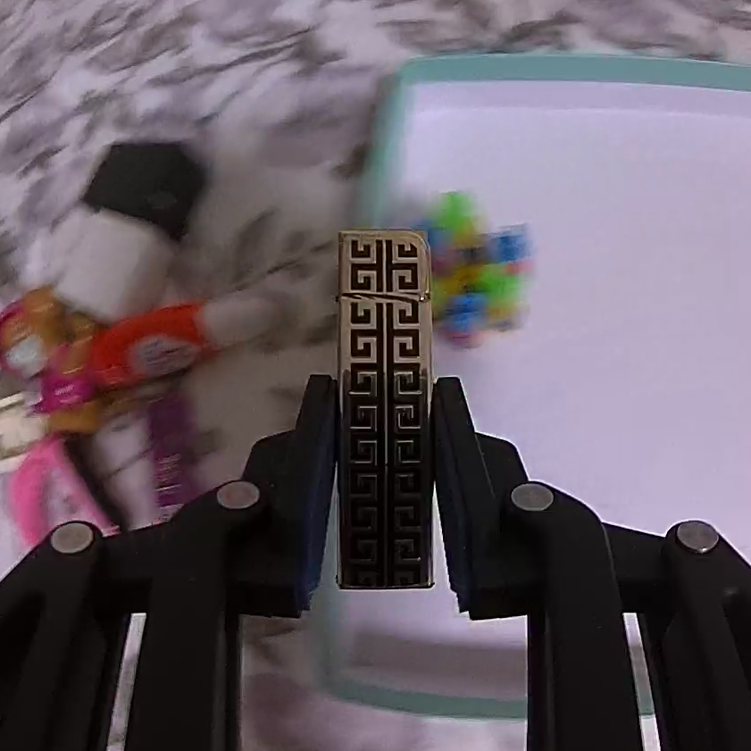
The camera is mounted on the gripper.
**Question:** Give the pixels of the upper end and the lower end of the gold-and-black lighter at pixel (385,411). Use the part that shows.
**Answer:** (378,229) and (391,590)

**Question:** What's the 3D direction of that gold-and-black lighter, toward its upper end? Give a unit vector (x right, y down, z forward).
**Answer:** [-0.03, -1.00, 0.02]

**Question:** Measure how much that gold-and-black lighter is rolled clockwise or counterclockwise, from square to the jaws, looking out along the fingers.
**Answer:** 2° counterclockwise.

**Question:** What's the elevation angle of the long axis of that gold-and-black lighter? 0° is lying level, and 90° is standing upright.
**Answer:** 13°.

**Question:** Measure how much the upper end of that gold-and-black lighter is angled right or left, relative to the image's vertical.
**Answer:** 2° left.

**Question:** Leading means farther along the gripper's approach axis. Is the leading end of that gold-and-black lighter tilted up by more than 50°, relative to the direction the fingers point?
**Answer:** Yes.

